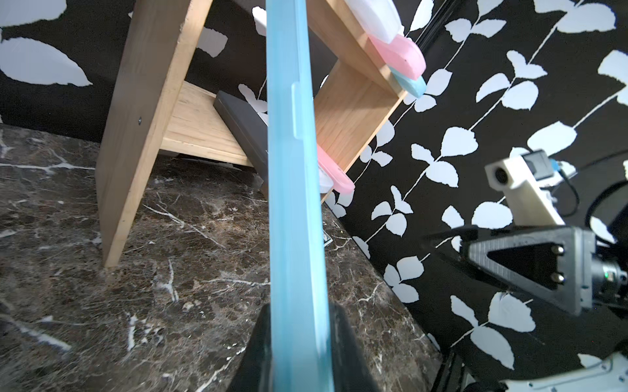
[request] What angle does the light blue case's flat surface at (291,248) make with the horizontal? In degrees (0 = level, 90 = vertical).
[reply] 63 degrees
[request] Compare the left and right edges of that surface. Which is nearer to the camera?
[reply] the right edge
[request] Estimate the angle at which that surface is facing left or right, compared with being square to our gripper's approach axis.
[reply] left by 13 degrees
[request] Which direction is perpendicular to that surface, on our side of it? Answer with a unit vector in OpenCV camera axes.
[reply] [-0.15, -0.23, -0.96]
